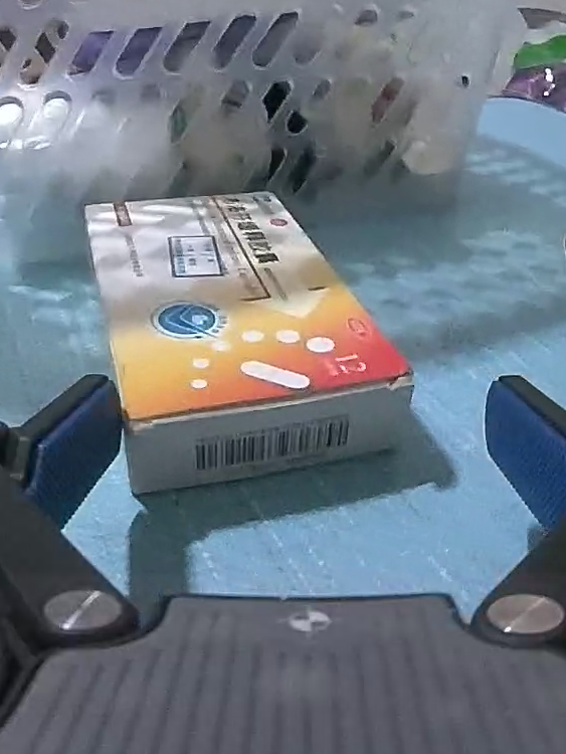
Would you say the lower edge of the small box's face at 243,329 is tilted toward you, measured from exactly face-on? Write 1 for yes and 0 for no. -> 1
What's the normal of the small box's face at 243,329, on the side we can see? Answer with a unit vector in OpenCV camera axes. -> (0.06, -0.77, -0.64)
